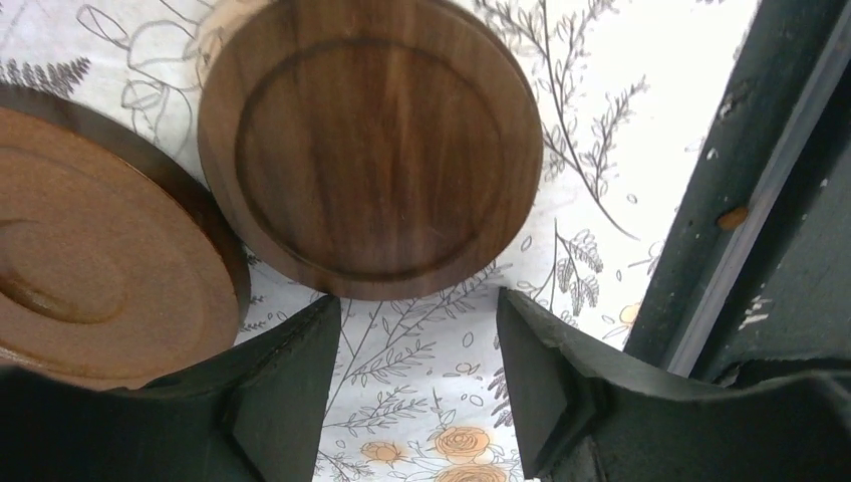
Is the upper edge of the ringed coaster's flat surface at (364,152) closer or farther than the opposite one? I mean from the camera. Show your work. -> Normal (right, down, forward): x=0.03, y=0.58, z=-0.82
Result: Closer
